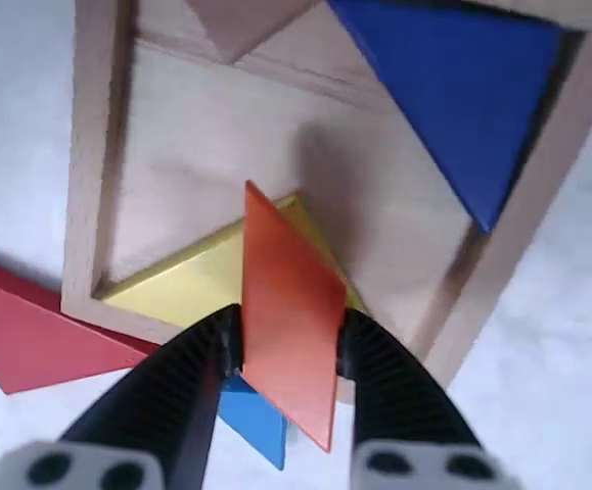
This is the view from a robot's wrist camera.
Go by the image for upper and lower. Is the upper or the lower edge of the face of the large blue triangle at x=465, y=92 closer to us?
upper
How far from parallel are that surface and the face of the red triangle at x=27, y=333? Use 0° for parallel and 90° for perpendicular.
3°
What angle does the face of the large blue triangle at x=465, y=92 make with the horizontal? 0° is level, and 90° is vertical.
3°
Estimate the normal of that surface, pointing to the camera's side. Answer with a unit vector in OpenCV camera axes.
[-0.03, 0.44, -0.90]
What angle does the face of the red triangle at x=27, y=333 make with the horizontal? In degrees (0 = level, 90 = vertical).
0°
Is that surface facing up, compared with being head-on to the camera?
no
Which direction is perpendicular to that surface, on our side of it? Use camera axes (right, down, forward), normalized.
[-0.06, 0.48, -0.88]
